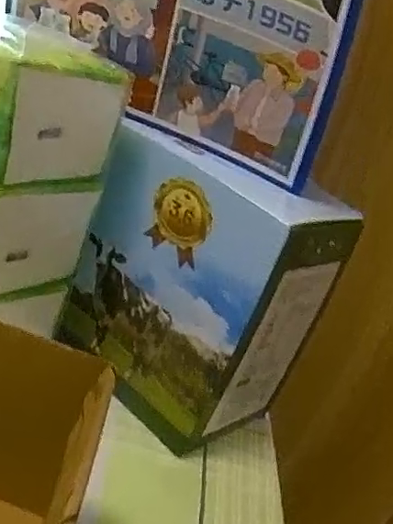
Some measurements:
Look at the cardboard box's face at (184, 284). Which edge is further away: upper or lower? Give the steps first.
Normal (right, down, forward): x=-0.55, y=0.14, z=-0.82
Result: the lower edge
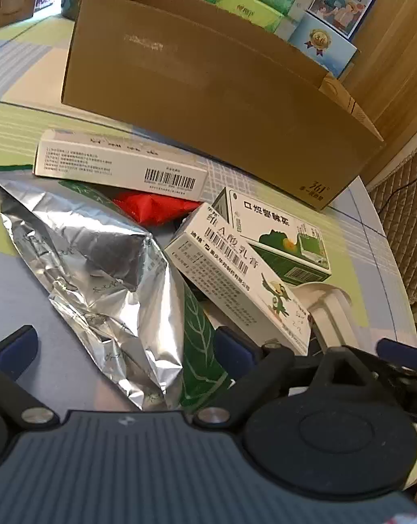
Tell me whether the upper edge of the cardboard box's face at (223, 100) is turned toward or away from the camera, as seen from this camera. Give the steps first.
Normal (right, down, forward): x=-0.07, y=0.84, z=-0.54
Result: toward the camera
